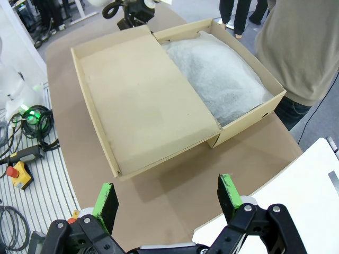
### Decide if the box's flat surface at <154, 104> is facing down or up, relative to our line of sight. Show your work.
Normal (right, down, forward): x=0.07, y=-0.44, z=-0.90
Result: up

